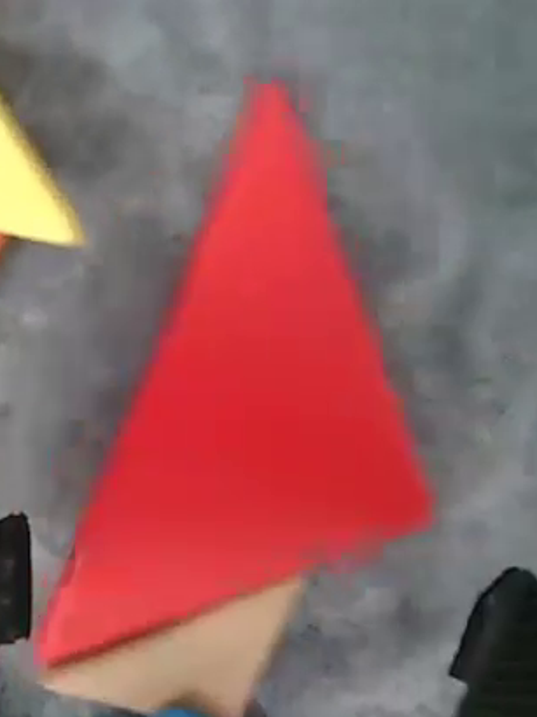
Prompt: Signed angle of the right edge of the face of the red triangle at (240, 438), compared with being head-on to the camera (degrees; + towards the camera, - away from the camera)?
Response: -9

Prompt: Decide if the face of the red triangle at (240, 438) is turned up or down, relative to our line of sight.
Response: Down

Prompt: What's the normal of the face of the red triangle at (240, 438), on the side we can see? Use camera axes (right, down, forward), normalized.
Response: (0.19, 0.26, -0.95)

